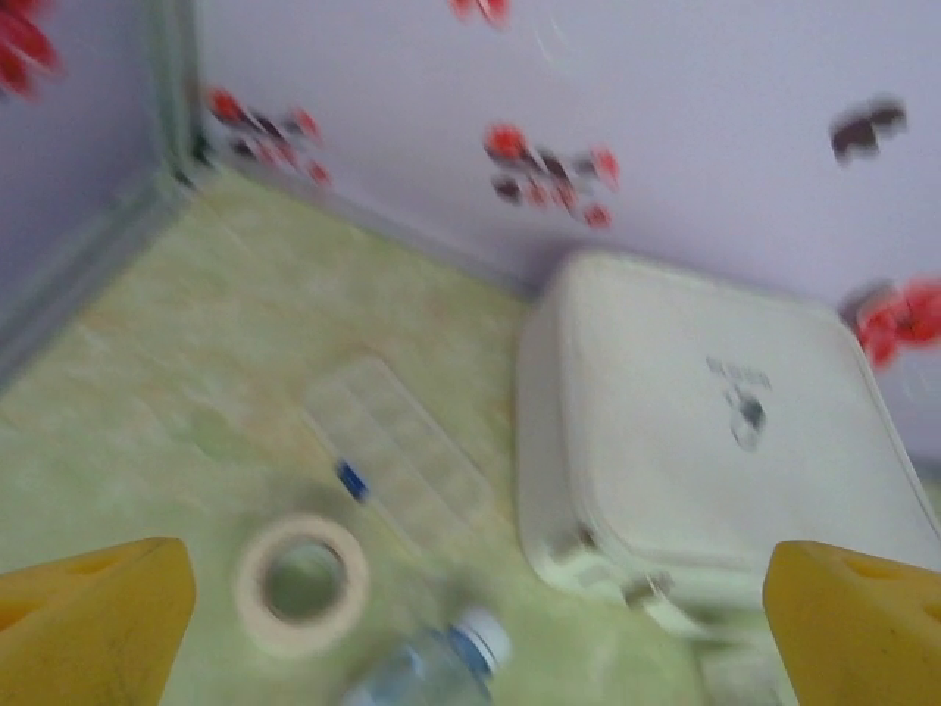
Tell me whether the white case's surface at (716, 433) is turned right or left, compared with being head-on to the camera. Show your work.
Normal (right, down, forward): (0.29, -0.53, -0.79)
Result: right

